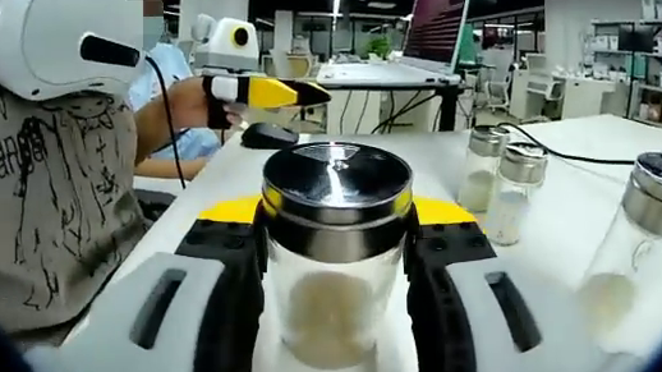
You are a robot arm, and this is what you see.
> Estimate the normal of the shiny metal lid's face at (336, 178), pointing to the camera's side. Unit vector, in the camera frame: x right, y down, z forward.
(0.03, -0.83, -0.56)
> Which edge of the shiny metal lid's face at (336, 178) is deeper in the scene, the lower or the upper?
upper
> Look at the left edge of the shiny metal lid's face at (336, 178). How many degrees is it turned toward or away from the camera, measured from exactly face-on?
4 degrees toward
